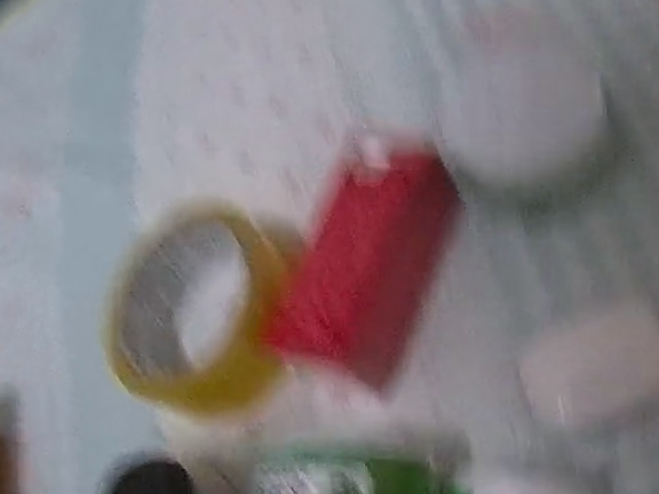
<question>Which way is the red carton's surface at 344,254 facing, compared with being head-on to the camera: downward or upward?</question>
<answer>up</answer>
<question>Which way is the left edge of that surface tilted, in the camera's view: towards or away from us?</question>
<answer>away</answer>
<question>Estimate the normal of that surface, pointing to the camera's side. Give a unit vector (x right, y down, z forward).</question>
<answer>x=-0.45, y=-0.45, z=-0.77</answer>
